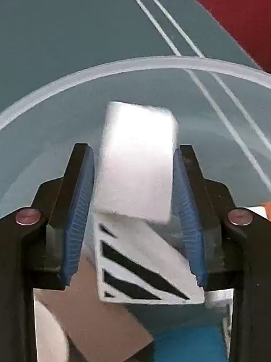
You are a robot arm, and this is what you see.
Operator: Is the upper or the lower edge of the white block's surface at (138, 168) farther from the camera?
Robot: the upper edge
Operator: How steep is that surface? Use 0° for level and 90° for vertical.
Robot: 22 degrees
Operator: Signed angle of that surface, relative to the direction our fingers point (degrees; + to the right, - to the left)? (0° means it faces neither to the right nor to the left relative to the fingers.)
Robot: 1
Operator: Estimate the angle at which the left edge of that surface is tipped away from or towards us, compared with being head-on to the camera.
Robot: 2 degrees towards us
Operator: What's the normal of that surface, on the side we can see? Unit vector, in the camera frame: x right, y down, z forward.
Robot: (0.03, -0.12, -0.99)
